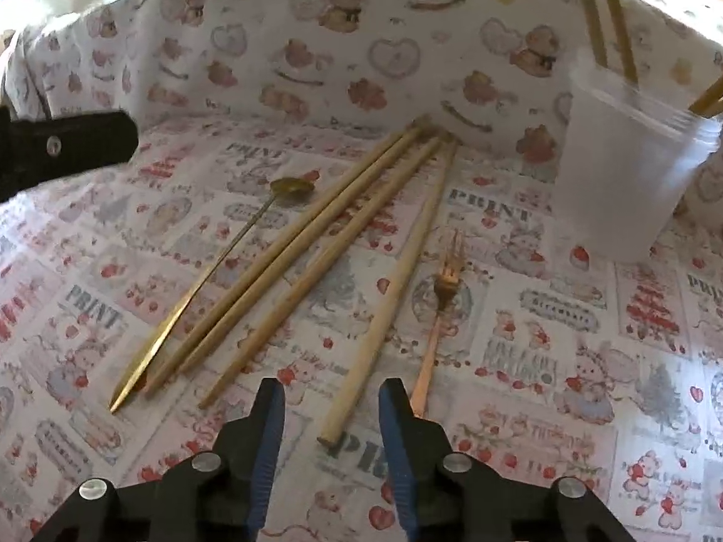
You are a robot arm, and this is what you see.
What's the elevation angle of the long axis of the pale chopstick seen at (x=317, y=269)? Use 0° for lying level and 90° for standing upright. 1 deg
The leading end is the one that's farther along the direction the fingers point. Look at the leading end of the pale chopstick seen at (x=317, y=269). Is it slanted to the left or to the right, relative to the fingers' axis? right
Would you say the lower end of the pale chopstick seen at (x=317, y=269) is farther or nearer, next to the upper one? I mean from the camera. nearer
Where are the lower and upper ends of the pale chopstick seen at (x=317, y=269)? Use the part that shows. (x=199, y=407) and (x=438, y=135)
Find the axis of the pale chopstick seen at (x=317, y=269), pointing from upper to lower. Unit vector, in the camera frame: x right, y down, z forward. (-0.50, 0.64, -0.58)
